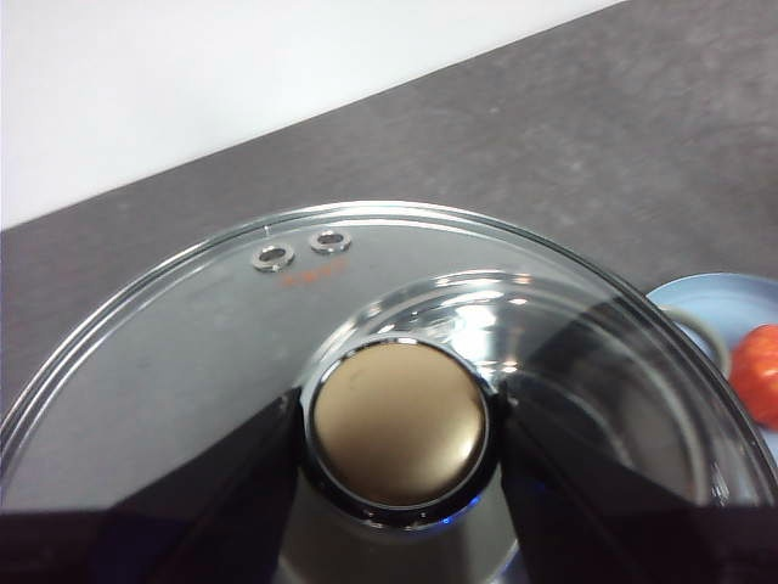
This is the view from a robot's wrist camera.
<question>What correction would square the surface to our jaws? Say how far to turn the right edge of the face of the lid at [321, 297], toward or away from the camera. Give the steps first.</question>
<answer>Normal (right, down, forward): x=-0.01, y=-0.57, z=-0.82
Line between the fingertips: x=1.00, y=-0.01, z=-0.02
Result: turn it 1 degree toward the camera</answer>
